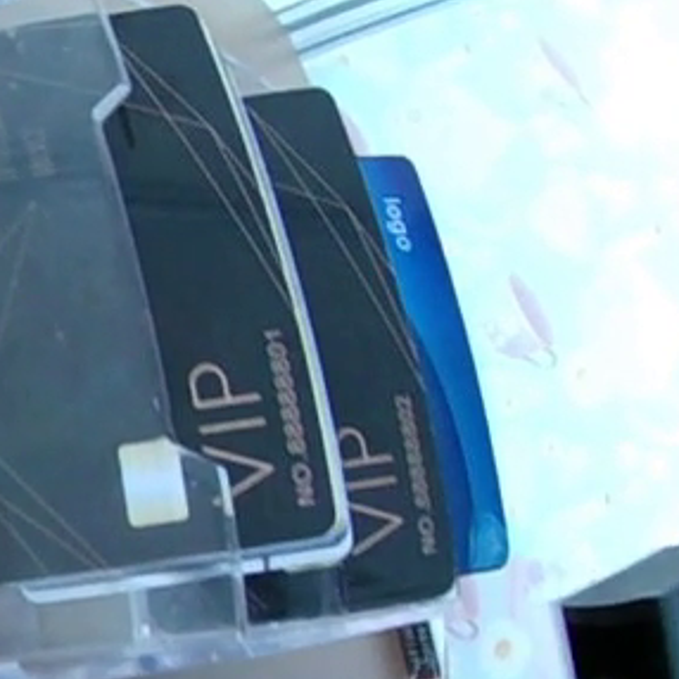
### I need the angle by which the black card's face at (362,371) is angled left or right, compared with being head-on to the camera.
24 degrees right

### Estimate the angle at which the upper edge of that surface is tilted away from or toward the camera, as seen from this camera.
19 degrees away

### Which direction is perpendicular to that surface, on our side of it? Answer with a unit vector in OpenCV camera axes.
(0.37, -0.32, -0.87)

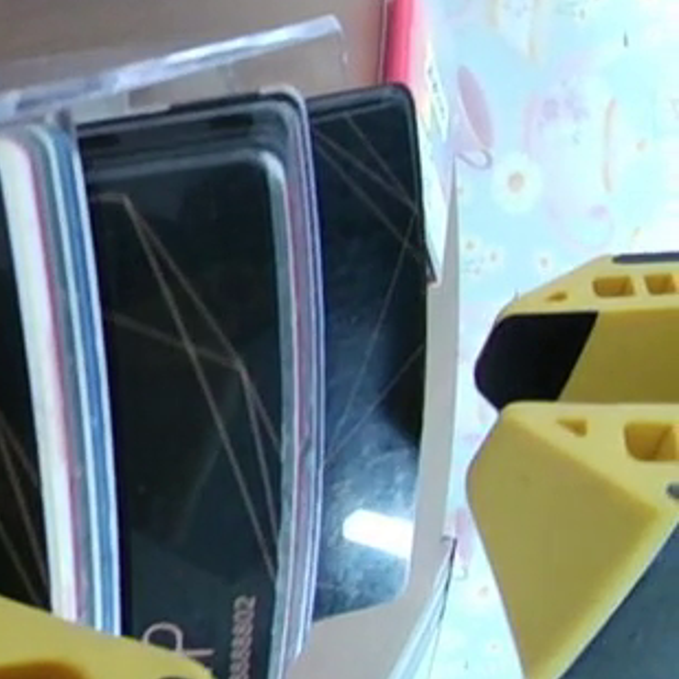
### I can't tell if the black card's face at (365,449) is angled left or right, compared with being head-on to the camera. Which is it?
Right

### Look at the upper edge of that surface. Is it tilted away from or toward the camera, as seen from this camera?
Toward

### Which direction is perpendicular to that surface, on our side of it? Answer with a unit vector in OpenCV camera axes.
(0.47, 0.28, -0.83)

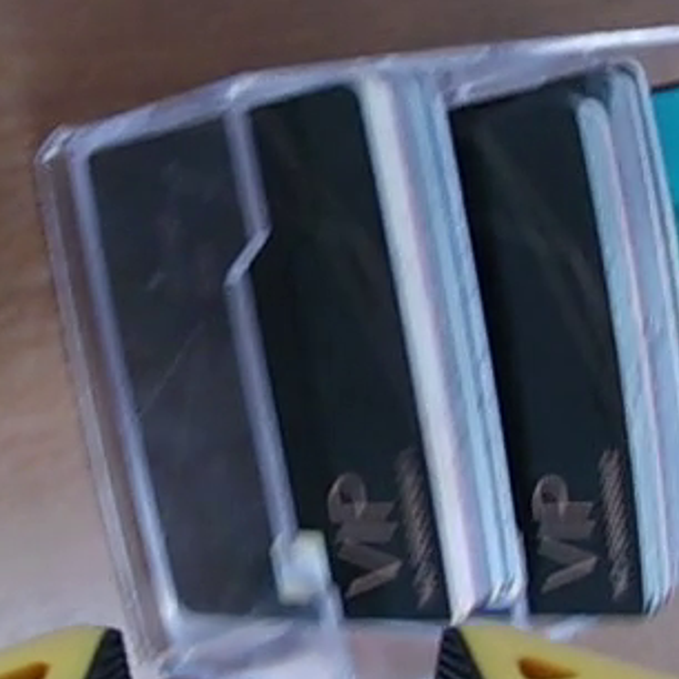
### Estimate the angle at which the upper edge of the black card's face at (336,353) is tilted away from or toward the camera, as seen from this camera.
9 degrees toward

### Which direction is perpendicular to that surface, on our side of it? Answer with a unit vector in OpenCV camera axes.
(-0.30, 0.14, -0.94)

